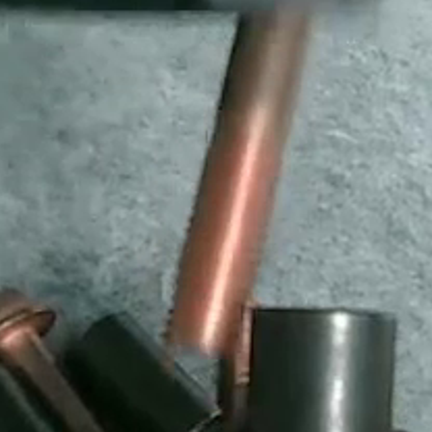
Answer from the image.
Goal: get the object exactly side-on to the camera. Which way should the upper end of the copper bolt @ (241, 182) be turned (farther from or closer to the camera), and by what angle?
Turn it closer to the camera by 16°
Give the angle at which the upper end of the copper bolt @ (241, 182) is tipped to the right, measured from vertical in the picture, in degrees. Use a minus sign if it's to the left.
14
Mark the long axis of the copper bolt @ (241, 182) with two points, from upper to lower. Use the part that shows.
(284, 6) and (200, 353)
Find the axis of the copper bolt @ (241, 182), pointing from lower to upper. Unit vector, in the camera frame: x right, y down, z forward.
[0.24, -0.94, 0.23]
